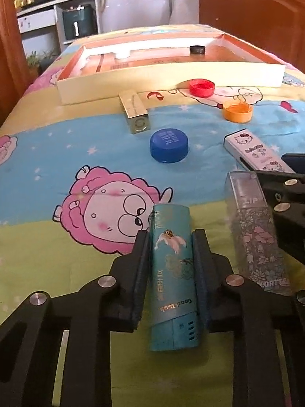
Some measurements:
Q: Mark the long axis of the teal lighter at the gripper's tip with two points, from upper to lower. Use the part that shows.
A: column 170, row 203 and column 175, row 350
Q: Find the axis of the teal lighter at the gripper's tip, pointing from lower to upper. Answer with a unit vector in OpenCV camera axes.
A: [0.03, -0.79, 0.61]
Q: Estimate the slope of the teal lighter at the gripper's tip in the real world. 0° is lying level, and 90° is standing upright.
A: 0°
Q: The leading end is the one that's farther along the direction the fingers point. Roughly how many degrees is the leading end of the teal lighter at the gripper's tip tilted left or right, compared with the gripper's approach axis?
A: left by 2°
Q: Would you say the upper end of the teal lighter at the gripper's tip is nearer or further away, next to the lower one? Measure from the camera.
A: further away
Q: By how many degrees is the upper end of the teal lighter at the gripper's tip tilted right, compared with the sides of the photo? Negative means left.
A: -2
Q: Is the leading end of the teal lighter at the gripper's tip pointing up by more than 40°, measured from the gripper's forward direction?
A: no
